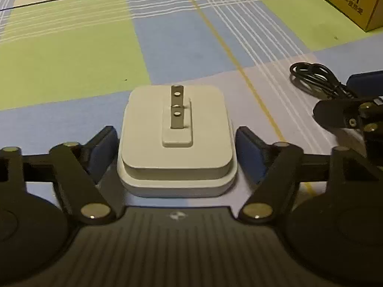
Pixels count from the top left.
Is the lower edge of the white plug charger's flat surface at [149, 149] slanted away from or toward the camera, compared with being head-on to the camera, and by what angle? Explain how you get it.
Normal (right, down, forward): [0.04, -0.52, -0.85]
Result: 30° toward
